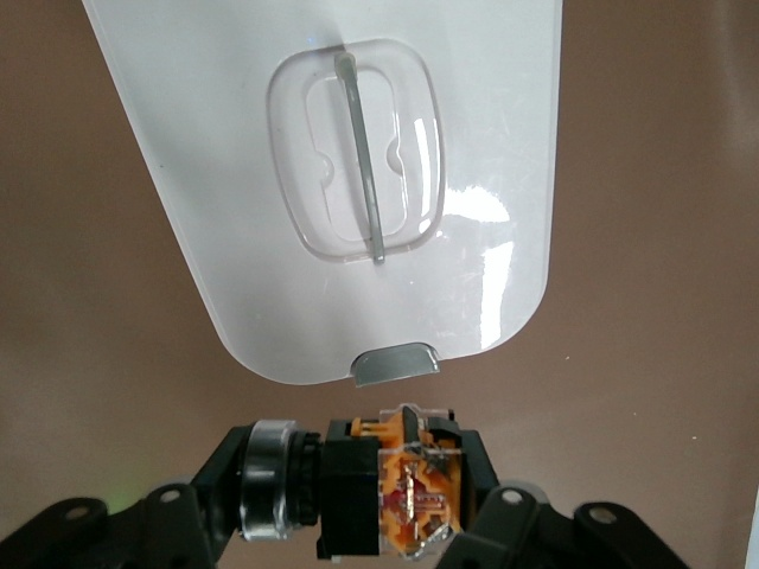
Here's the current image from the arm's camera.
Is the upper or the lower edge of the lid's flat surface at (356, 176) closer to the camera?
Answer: the upper edge
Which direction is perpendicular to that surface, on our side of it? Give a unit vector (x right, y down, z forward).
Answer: [0.10, 0.48, -0.87]
